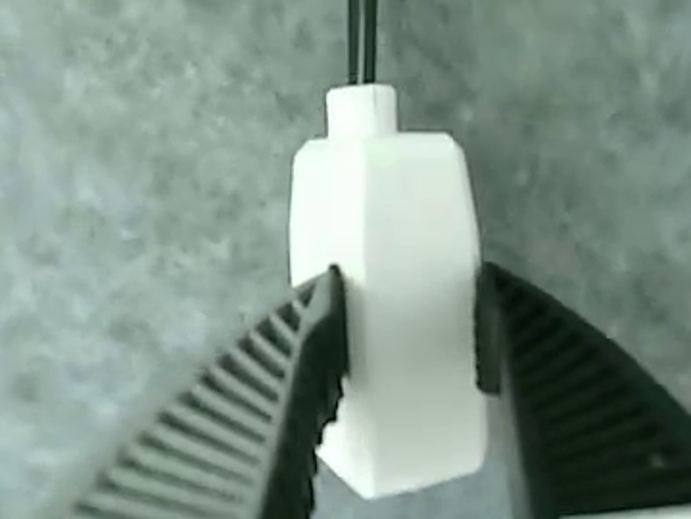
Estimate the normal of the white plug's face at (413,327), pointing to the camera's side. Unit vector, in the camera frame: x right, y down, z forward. (0.22, 0.14, -0.97)
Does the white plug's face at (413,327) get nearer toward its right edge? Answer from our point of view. No.
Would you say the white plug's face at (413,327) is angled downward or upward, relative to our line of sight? Down.
